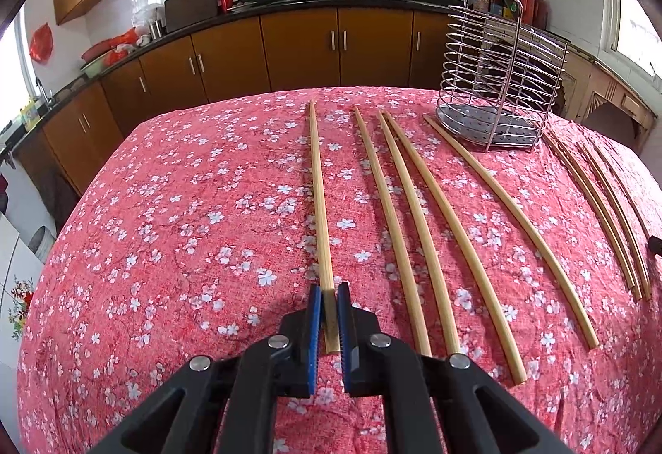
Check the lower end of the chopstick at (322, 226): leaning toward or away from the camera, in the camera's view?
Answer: Toward.
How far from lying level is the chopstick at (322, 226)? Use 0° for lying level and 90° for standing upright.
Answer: 0 degrees.
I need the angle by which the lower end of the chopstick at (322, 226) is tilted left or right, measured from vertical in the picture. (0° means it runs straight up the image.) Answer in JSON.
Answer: {"direction": "right", "degrees": 5}
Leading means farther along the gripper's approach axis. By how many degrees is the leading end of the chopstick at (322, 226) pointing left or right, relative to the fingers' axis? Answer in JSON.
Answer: {"direction": "left", "degrees": 6}
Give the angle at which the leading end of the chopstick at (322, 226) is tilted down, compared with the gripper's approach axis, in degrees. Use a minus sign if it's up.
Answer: -36
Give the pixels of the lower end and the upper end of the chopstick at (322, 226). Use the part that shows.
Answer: (334, 352) and (311, 100)
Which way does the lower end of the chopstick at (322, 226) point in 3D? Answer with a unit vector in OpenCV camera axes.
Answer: [0.09, 0.77, -0.63]
